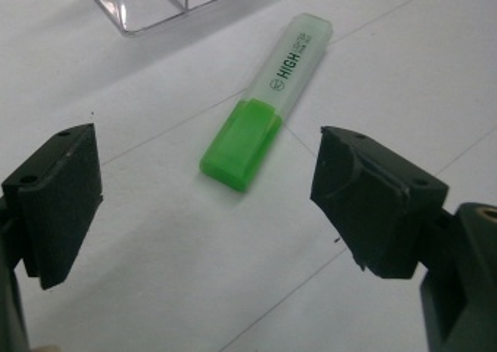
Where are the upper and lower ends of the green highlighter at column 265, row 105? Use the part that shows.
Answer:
column 319, row 16 and column 219, row 181
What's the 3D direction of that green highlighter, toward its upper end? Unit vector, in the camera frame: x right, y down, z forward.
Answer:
[0.43, -0.76, 0.48]
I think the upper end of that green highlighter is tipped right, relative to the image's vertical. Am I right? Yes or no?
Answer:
yes
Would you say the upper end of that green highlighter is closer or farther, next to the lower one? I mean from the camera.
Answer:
farther
